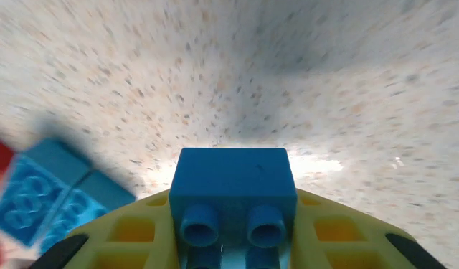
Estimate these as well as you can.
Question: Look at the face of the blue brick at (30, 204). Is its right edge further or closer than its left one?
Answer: Closer

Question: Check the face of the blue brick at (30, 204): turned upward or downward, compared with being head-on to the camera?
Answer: Downward

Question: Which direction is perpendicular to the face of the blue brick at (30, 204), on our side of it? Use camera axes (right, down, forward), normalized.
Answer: [-0.09, 0.30, -0.95]

